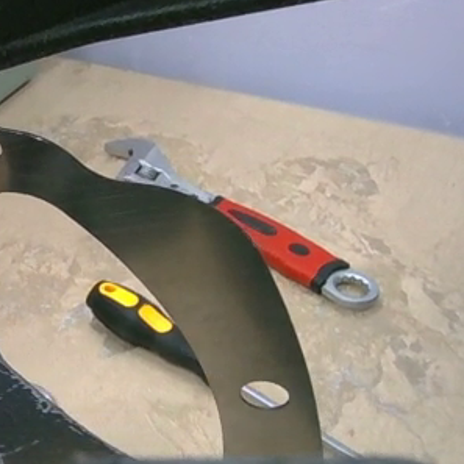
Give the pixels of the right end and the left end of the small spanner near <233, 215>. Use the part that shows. <375, 302> and <109, 139>
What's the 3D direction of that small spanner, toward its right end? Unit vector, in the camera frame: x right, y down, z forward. x=0.70, y=0.48, z=-0.52
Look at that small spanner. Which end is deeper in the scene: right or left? left
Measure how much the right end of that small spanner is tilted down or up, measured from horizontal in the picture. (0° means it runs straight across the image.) down by 31°
